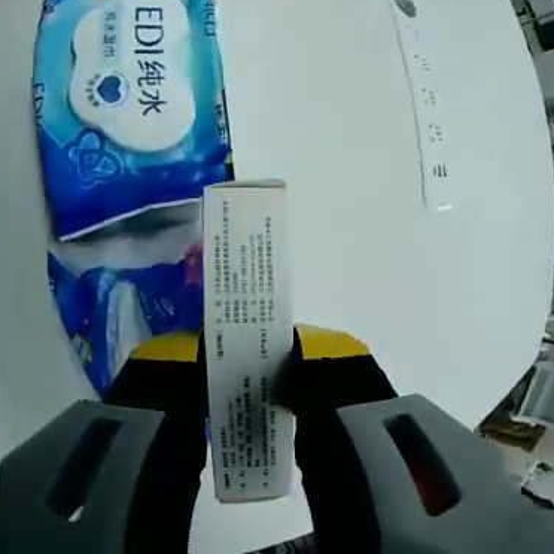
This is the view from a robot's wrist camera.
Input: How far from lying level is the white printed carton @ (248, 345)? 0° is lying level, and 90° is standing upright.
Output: 14 deg
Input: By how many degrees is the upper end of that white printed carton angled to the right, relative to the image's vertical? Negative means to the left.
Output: -1
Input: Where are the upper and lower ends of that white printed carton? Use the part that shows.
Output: (245, 181) and (253, 502)
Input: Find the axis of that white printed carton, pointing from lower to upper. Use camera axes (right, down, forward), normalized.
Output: [-0.04, -1.00, 0.05]
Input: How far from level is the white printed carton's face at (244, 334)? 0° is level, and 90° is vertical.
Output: 20 deg
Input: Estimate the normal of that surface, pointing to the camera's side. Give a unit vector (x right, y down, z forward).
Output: [0.21, -0.08, -0.98]
